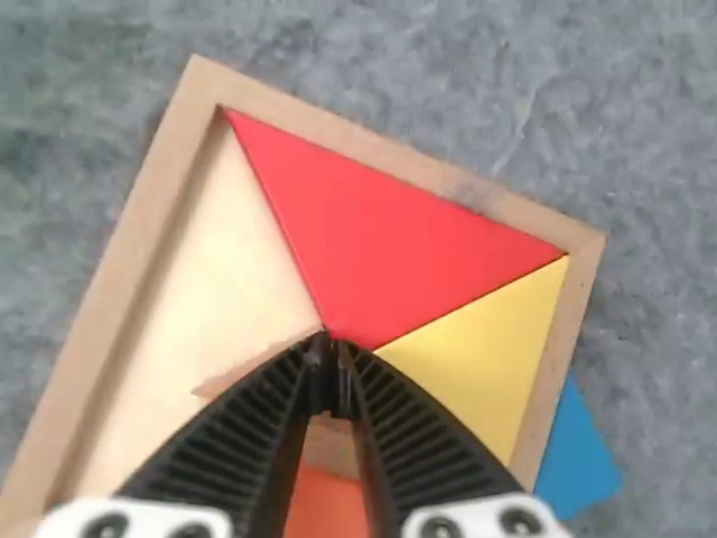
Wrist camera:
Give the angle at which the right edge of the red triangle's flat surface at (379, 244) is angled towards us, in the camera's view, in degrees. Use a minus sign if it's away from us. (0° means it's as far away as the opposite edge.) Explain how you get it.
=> Normal (right, down, forward): x=0.19, y=-0.10, z=-0.98
Result: -13
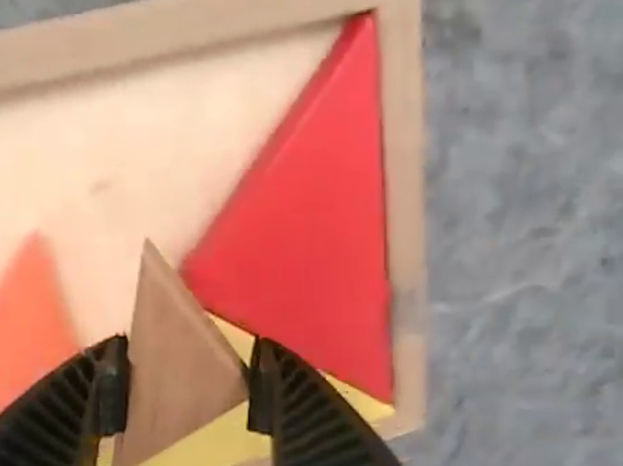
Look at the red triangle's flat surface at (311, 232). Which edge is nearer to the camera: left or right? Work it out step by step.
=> Normal (right, down, forward): x=0.40, y=0.34, z=-0.85
Result: The left edge
